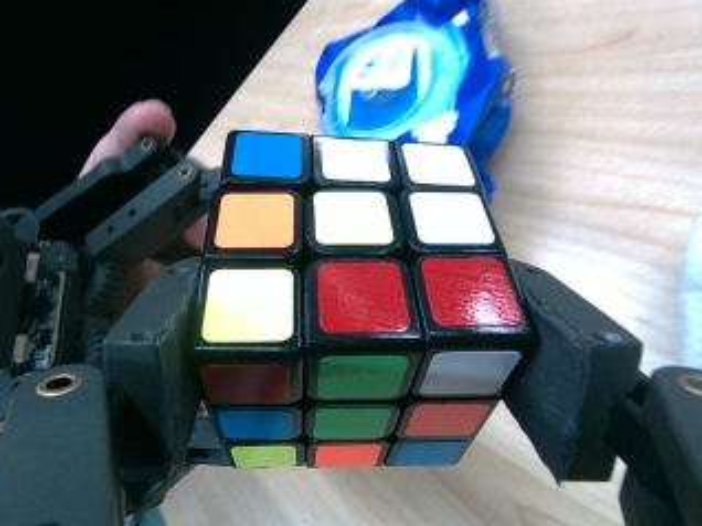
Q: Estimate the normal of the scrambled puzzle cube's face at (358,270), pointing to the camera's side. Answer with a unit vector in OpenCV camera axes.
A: (0.11, -0.62, -0.77)
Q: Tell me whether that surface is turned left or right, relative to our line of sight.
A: Right
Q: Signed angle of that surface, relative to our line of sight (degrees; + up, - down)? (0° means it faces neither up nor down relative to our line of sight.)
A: 38
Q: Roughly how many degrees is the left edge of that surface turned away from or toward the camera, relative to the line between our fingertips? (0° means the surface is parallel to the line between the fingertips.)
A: 2 deg toward
